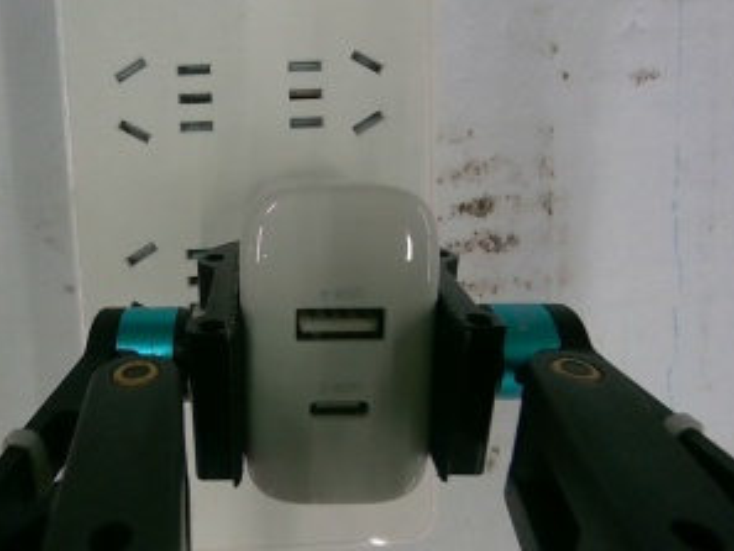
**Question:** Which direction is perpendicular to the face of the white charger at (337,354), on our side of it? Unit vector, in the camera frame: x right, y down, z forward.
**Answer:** [0.18, 0.19, -0.96]

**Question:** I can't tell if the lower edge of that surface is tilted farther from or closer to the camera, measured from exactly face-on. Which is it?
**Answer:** farther from the camera

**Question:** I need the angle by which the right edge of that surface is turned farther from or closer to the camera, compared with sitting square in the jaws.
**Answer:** 1° closer to the camera

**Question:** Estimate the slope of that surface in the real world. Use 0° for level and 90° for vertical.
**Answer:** 4°

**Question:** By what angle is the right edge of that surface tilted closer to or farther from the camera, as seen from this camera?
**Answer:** 7° farther from the camera

